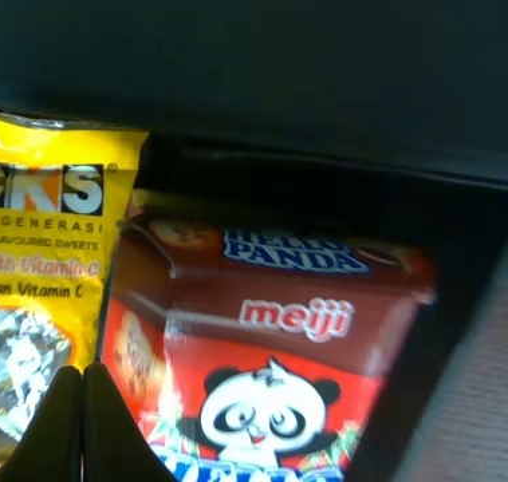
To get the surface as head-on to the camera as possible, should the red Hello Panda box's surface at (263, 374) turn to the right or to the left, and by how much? Turn it 20° to the left.
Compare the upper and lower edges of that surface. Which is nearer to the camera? The upper edge.
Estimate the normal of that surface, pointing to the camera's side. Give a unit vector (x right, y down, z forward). [0.30, 0.33, -0.90]
